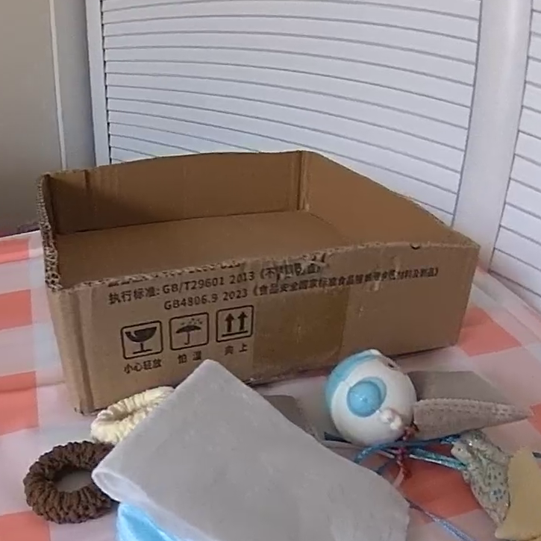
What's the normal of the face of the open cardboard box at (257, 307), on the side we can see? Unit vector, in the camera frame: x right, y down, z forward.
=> x=0.40, y=0.42, z=-0.82
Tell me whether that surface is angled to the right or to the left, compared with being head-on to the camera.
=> Right
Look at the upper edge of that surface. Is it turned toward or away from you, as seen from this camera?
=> Toward
